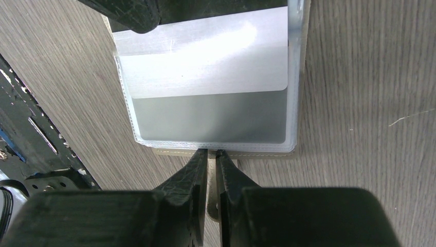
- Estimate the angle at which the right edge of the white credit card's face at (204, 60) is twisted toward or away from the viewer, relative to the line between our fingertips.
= Toward the viewer by 12 deg
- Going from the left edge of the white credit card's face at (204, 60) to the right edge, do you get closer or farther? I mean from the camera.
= Closer
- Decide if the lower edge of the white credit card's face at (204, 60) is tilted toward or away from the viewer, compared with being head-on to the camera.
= Away from the viewer
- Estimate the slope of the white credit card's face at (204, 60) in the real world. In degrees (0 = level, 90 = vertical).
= 4 deg
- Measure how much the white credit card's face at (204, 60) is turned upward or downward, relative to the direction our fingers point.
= Upward by 22 deg
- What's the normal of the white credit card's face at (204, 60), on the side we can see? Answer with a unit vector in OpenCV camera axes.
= [-0.20, 0.45, -0.87]
